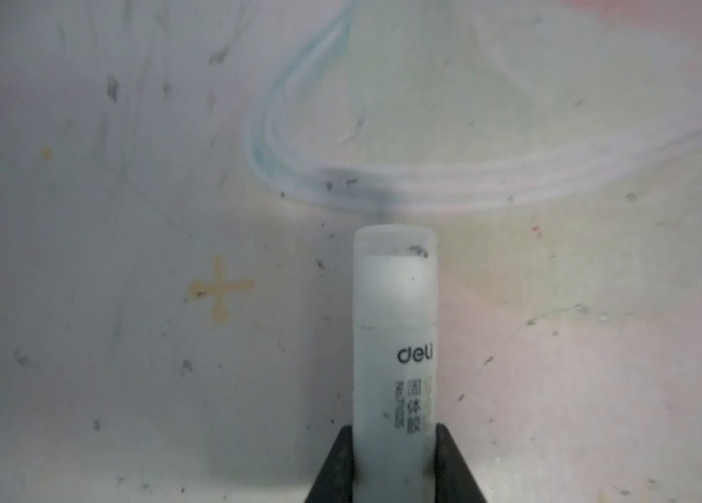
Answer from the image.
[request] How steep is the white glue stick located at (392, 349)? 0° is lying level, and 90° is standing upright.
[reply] 2°
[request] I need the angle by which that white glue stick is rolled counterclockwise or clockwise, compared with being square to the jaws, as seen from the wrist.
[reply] 0°
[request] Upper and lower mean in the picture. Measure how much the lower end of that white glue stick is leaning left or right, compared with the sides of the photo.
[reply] 0°
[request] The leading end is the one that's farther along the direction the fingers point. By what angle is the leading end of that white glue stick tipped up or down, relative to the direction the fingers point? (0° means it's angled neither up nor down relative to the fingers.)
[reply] up by 63°
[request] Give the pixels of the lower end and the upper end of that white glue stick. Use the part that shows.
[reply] (392, 502) and (392, 224)
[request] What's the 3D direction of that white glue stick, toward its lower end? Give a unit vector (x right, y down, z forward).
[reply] [-0.01, 1.00, -0.09]
